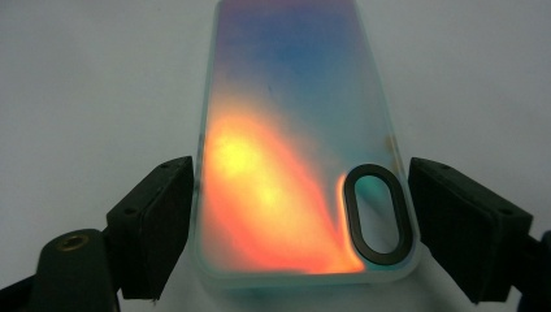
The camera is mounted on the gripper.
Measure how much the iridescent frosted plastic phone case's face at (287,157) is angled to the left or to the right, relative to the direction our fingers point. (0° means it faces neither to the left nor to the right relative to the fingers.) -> 4 deg left.
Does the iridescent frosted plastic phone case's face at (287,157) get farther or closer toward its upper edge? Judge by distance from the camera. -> Farther.
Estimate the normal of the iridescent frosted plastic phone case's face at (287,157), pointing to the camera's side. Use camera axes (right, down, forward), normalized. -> x=-0.05, y=-0.42, z=-0.91
